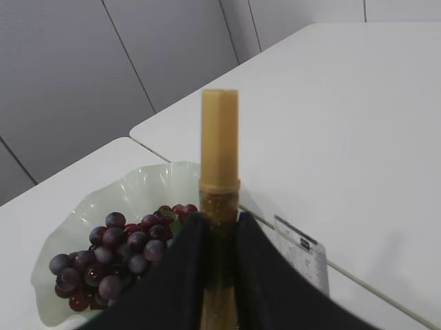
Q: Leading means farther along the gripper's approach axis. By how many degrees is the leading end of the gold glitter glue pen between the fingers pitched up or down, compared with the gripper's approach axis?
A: 73° up
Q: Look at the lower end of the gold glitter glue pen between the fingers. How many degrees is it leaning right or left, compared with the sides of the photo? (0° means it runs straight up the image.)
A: 1° right
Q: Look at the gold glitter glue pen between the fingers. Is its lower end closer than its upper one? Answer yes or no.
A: no
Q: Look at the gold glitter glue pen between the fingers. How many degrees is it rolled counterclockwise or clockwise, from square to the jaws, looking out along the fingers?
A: 1° counterclockwise
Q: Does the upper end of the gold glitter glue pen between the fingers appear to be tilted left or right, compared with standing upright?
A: right
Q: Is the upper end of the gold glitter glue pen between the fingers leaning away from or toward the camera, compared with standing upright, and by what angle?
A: 21° away
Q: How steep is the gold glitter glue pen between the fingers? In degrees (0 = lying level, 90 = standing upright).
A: 60°
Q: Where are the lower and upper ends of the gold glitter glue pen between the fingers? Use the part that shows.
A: (222, 329) and (217, 90)
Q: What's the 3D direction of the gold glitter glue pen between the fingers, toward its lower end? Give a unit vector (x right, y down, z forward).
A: x=0.02, y=0.99, z=0.17
